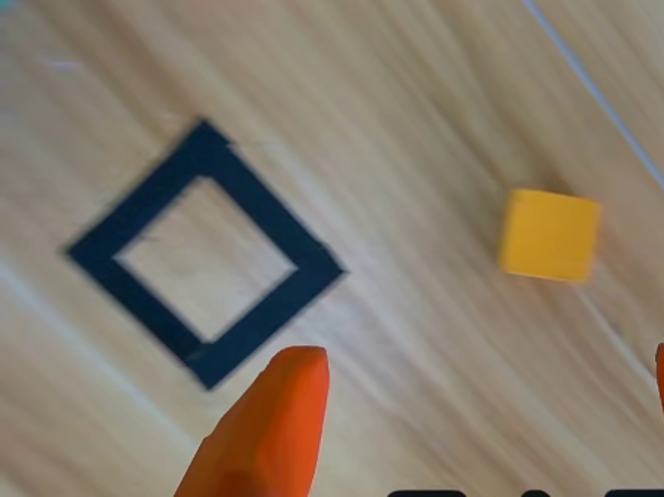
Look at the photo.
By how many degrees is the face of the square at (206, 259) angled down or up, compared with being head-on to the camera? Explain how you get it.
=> Normal (right, down, forward): (-0.18, 0.09, -0.98)
Result: down by 7 deg
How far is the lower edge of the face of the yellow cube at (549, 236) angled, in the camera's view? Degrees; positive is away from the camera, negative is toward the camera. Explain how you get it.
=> Normal (right, down, forward): (-0.18, 0.07, -0.98)
Result: 3
